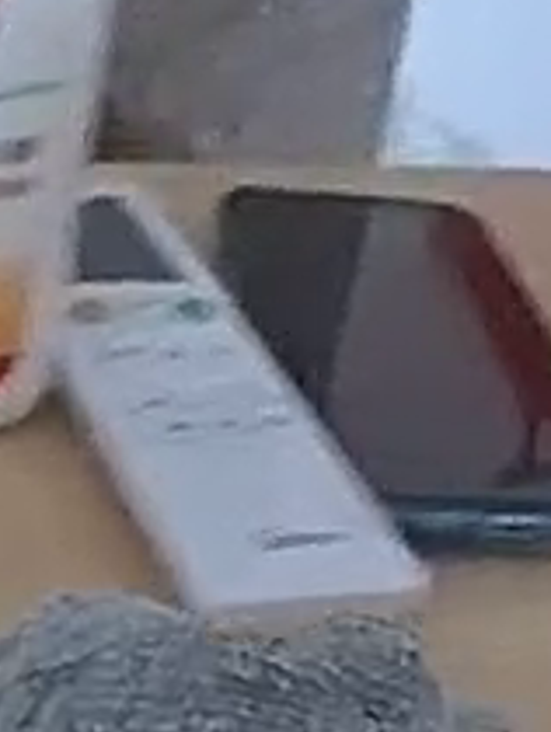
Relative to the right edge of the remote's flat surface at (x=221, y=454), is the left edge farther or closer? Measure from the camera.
Closer.
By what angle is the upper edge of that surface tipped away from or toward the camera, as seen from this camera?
58 degrees away.
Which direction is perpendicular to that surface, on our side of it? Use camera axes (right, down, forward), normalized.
(0.17, -0.86, -0.48)
